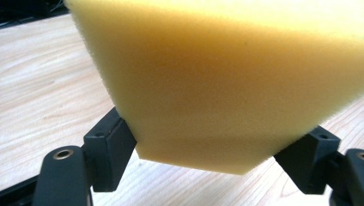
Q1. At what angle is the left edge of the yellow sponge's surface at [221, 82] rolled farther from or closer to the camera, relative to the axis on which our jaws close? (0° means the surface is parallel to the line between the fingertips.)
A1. Farther by 9°

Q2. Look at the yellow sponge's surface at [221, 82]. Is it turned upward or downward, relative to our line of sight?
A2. Down

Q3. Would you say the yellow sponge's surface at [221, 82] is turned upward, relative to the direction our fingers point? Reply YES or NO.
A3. NO

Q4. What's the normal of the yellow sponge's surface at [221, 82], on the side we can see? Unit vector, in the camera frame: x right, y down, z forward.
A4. [-0.15, 0.81, -0.56]

